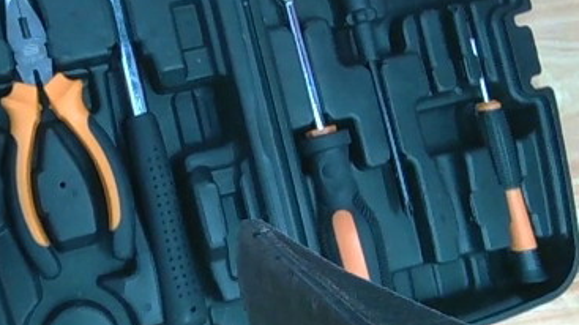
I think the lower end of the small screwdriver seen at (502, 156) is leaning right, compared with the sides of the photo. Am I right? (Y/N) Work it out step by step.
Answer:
Ends: lower (536, 283); upper (470, 35)
Result: Y
